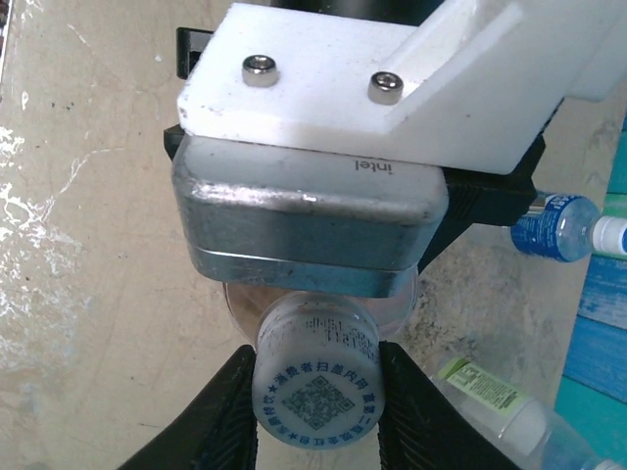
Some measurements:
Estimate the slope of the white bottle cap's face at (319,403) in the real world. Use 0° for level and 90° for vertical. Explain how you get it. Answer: Normal (right, down, forward): (0.05, 0.36, -0.93)
Up: (0.42, 0.13, -0.90)
Result: 25°
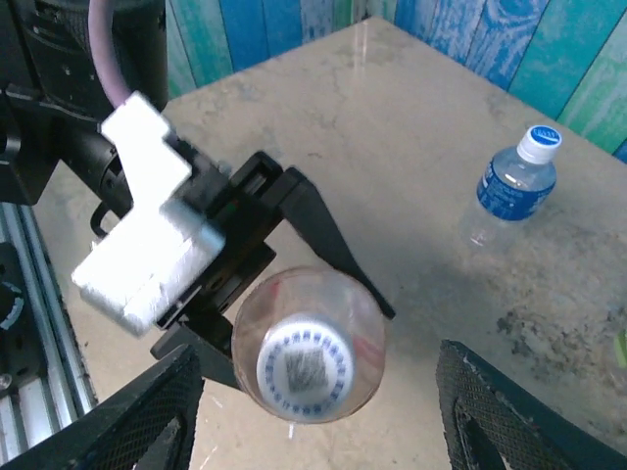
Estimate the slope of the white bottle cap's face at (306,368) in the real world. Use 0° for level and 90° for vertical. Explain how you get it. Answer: Normal (right, down, forward): (-0.01, -0.07, -1.00)
Up: (-0.04, -0.56, -0.83)
Result: 30°
